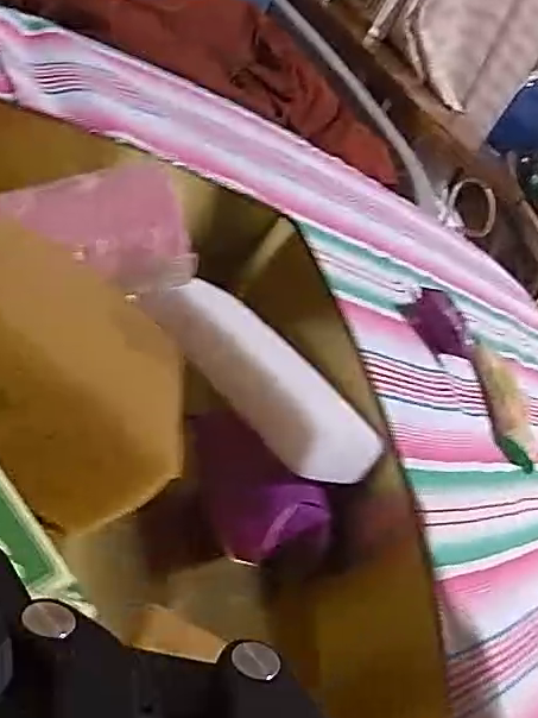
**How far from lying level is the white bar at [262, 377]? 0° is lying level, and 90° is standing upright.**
13°

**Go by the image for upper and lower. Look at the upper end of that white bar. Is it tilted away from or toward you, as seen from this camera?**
Away from me

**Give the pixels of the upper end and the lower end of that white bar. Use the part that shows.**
[155, 274] and [360, 484]

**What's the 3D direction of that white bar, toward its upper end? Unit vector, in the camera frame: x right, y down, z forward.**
[-0.73, -0.65, 0.21]

